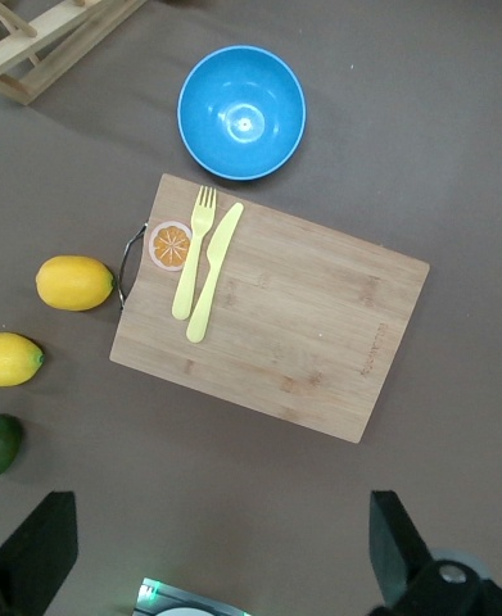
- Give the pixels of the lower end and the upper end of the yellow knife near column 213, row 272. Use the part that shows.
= column 193, row 342 and column 232, row 200
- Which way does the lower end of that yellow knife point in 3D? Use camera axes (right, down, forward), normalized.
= (-0.28, 0.95, 0.17)
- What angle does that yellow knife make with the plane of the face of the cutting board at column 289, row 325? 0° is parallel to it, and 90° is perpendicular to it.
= 0°
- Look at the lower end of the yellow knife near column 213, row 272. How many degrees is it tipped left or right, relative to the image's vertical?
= 15° left
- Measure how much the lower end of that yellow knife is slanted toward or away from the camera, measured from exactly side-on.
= 7° away
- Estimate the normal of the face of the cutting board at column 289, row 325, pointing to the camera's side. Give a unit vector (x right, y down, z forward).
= (-0.06, 0.17, -0.98)
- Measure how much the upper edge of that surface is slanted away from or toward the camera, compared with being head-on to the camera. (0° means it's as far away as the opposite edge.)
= 12° toward
